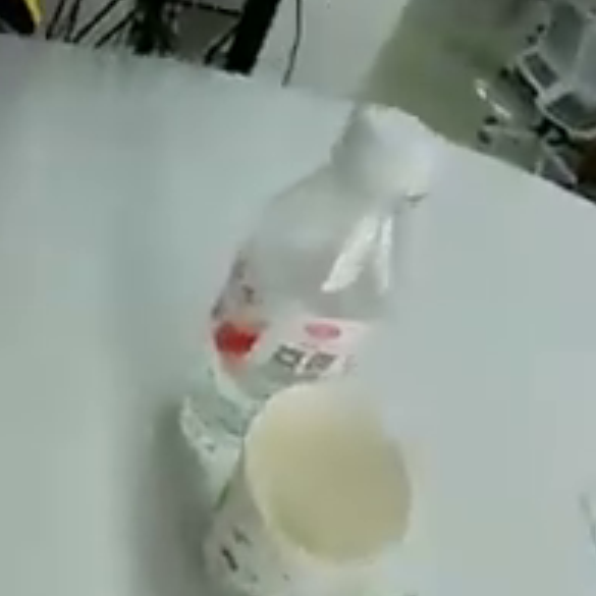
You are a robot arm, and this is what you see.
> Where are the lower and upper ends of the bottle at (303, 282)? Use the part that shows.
(193, 449) and (415, 119)
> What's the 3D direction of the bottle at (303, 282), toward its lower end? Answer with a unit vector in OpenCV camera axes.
(-0.49, 0.73, 0.49)
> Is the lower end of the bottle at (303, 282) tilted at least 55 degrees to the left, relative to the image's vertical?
No.
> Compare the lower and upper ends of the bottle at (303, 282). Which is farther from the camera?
Lower.
